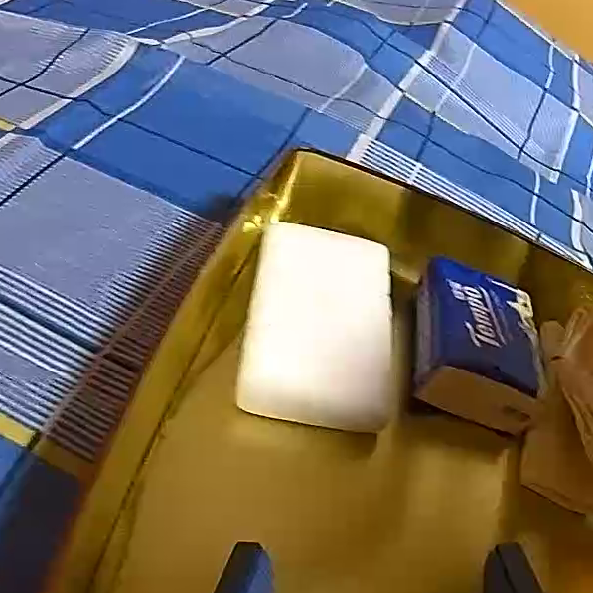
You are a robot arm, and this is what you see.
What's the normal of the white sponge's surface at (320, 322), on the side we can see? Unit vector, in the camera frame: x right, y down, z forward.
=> x=0.26, y=-0.67, z=-0.70
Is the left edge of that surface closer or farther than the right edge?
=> closer
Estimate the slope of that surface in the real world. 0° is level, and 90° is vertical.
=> 5 degrees
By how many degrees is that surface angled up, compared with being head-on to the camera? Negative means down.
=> 42
